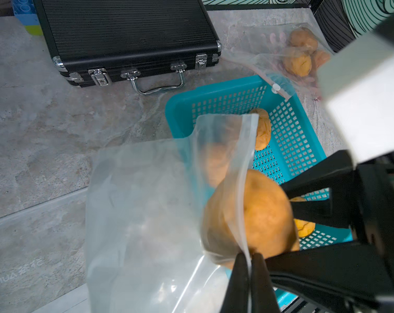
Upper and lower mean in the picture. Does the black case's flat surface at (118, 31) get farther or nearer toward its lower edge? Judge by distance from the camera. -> Nearer.
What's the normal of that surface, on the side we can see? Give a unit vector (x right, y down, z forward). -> x=0.06, y=-0.25, z=-0.97
